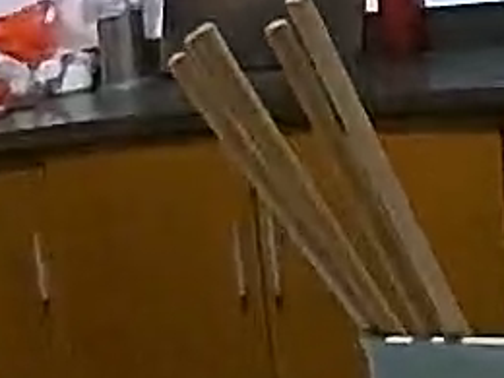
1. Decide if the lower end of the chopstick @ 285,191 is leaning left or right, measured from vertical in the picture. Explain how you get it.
Ends: lower 390,343; upper 185,38
Result: Right
